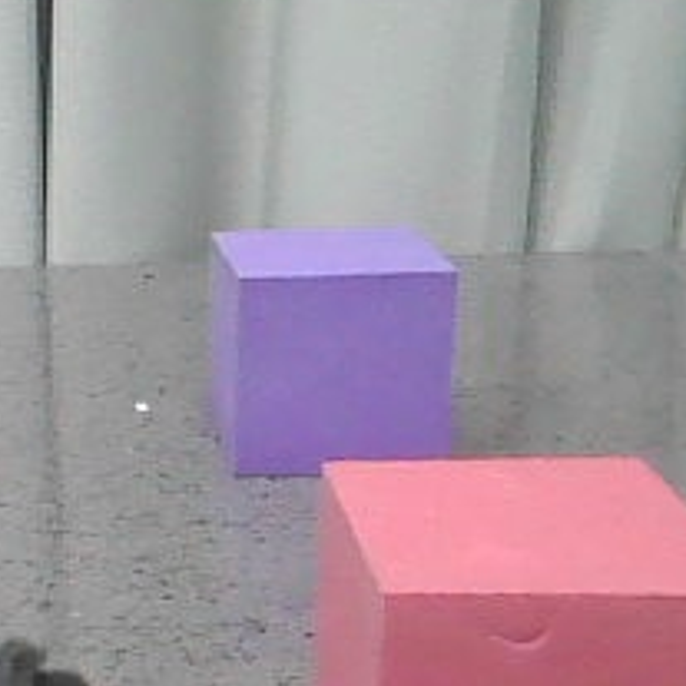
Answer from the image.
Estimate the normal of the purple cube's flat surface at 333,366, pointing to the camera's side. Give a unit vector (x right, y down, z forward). [0.08, 0.34, -0.94]
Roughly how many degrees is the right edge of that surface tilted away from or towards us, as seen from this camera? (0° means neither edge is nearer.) 5 degrees away from us
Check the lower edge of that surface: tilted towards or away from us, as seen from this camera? away from us
